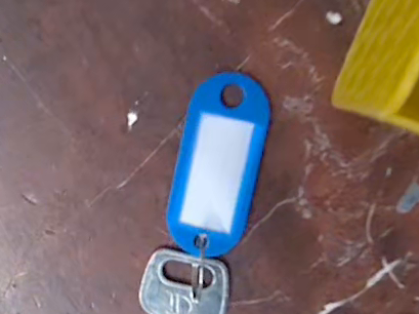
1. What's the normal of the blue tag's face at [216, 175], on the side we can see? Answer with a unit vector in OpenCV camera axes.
(0.02, 0.07, -1.00)
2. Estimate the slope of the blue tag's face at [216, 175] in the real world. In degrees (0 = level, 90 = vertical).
1 degree
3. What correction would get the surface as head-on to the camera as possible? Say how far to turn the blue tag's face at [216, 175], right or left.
Turn it left by 2 degrees
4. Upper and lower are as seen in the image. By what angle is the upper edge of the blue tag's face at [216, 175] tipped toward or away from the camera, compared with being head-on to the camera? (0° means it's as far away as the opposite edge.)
Toward by 6 degrees
